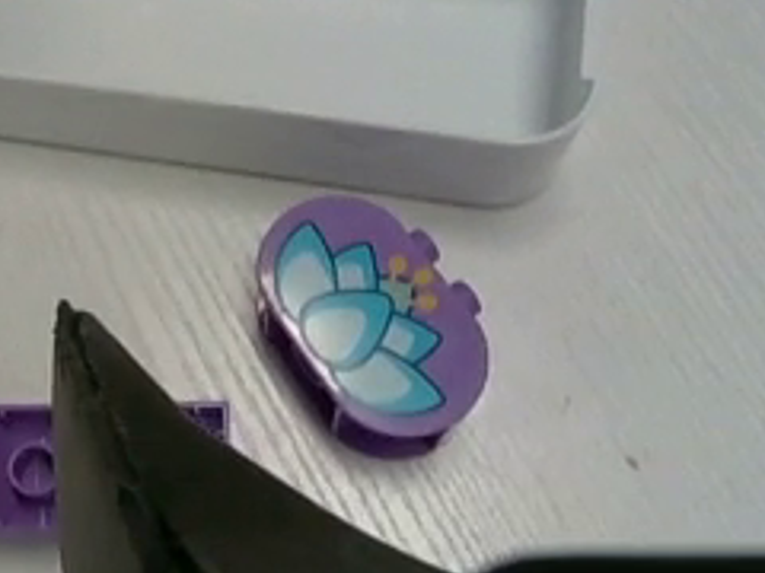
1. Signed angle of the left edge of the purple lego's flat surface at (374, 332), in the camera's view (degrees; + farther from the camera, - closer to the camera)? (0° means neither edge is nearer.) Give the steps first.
Normal (right, down, forward): x=0.07, y=-0.31, z=-0.95
Result: -4
